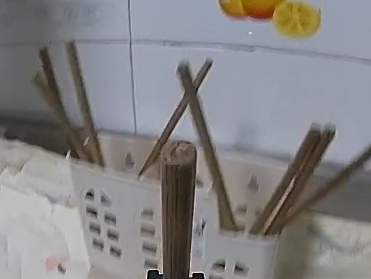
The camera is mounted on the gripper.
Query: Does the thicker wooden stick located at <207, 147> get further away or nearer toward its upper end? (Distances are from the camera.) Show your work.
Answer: Ends: upper <181, 62>; lower <232, 232>
Axis, lower to upper (right, down, forward): (-0.28, -0.84, -0.46)
Result: nearer
